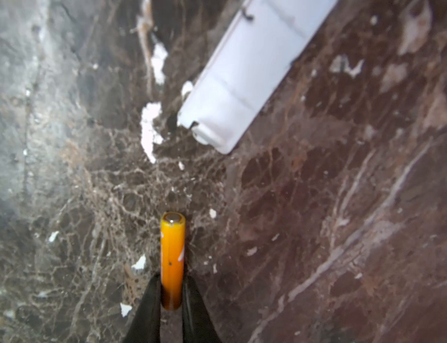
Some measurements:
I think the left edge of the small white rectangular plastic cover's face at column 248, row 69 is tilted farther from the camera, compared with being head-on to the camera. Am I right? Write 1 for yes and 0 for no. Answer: 0
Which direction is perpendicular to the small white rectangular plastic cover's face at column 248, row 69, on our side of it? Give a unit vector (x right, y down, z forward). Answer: [0.34, 0.23, -0.91]
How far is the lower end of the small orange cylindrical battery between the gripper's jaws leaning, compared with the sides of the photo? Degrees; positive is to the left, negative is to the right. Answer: 1
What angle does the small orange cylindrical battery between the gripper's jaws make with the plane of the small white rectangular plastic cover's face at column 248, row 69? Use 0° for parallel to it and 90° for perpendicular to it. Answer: 3°
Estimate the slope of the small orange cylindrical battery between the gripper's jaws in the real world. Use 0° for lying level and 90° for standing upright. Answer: 1°
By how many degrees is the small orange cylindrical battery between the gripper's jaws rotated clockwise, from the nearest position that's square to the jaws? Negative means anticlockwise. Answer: 0
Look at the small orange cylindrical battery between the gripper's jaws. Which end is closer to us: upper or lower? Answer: Upper
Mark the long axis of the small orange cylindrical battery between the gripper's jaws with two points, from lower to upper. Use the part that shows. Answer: column 171, row 309 and column 172, row 211
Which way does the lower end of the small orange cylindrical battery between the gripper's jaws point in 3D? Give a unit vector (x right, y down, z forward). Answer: [-0.09, 0.96, 0.27]
